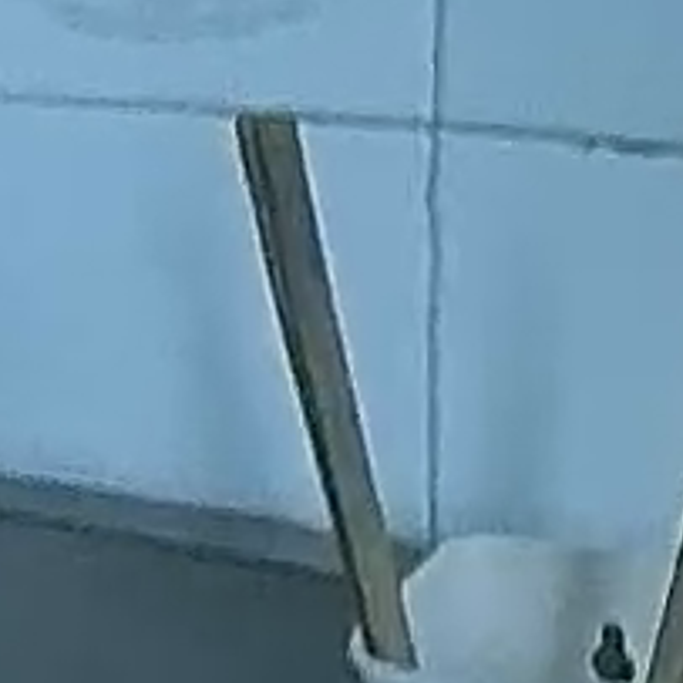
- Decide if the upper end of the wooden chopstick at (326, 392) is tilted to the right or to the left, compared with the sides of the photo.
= left
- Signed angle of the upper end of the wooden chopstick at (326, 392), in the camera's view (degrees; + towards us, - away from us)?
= 14
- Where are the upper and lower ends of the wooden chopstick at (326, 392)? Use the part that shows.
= (260, 111) and (398, 673)
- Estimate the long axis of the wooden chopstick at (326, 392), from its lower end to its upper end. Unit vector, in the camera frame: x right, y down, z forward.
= x=-0.23, y=-0.95, z=-0.21
